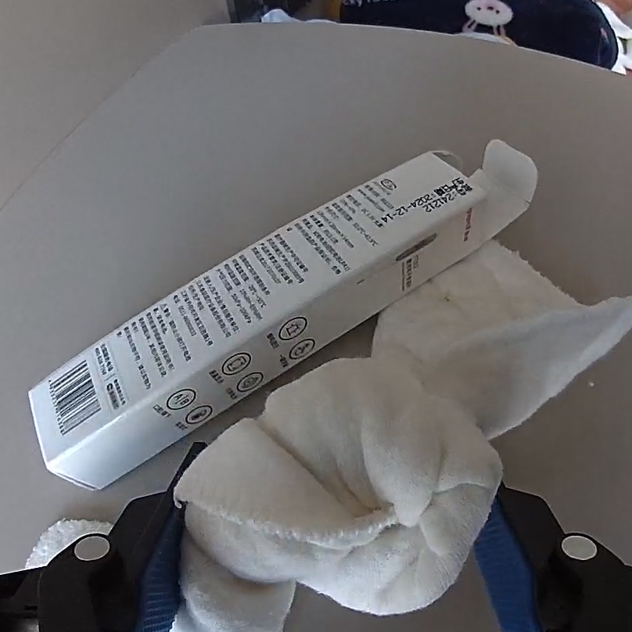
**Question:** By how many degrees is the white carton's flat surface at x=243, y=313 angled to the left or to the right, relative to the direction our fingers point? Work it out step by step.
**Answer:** Normal (right, down, forward): (-0.15, -0.48, -0.87)
Fingers: (0.03, -0.21, 0.98)
Result: 10° left

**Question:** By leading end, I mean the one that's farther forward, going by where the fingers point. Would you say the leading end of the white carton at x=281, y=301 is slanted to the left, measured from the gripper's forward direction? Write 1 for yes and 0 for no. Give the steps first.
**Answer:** Ends: right x=530, y=157; left x=42, y=458
Axis, left to right (right, down, forward): (0.84, -0.52, 0.13)
Fingers: (0.03, -0.21, 0.98)
Result: 0

